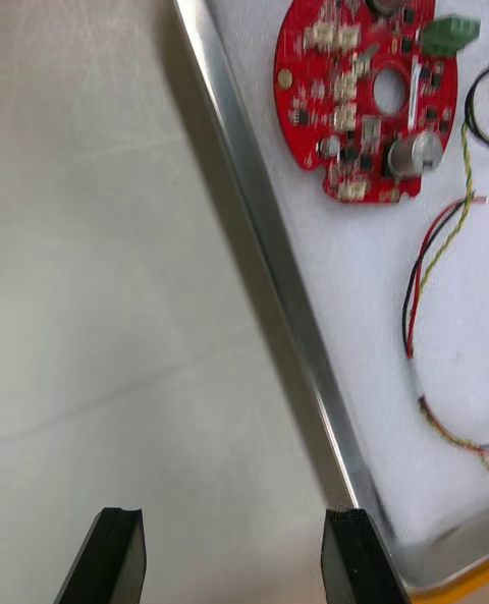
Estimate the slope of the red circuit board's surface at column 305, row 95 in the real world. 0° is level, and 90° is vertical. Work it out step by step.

Normal (right, down, forward): [0.27, 0.17, -0.95]
Up: [0.28, 0.18, -0.94]
Result: 1 degree

